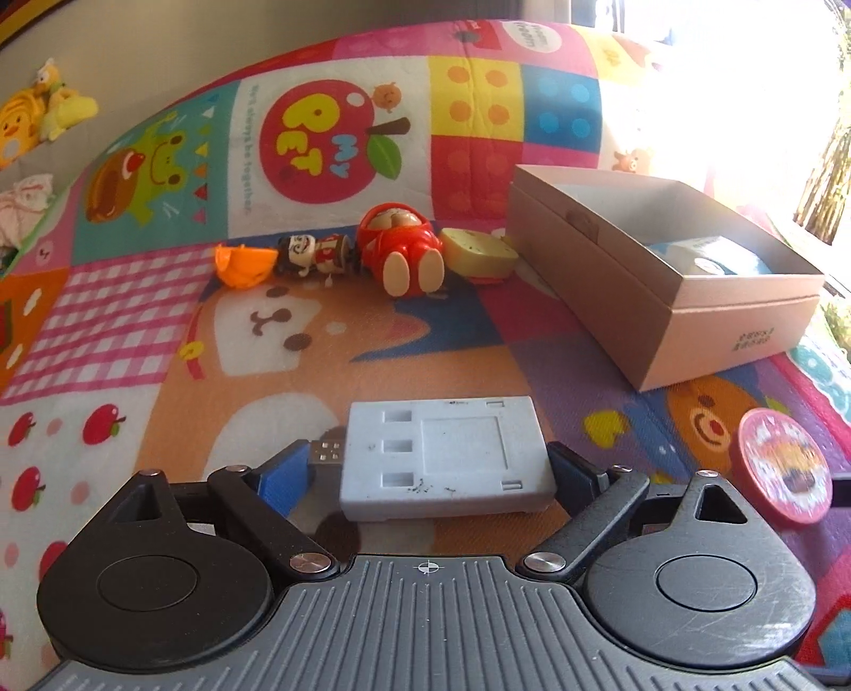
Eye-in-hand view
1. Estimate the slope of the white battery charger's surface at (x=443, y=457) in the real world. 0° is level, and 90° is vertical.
1°.
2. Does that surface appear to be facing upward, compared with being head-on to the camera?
Yes.
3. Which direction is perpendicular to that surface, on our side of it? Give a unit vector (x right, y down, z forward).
x=-0.02, y=-0.77, z=-0.63
